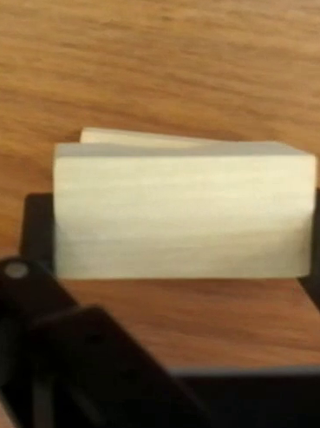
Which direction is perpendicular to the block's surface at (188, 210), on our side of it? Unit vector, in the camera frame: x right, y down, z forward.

x=0.10, y=0.23, z=-0.97

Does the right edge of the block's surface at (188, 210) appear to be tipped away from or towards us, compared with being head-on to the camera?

Away

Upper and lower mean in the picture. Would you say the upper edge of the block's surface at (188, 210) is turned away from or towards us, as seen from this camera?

Towards

